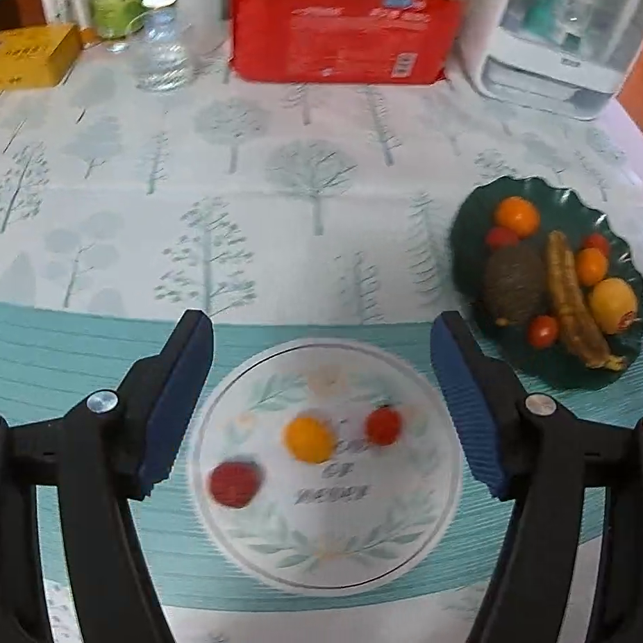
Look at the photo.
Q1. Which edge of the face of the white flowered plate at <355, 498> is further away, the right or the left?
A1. the right edge

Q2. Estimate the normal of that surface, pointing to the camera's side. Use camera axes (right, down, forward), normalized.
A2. (0.12, -0.39, -0.91)

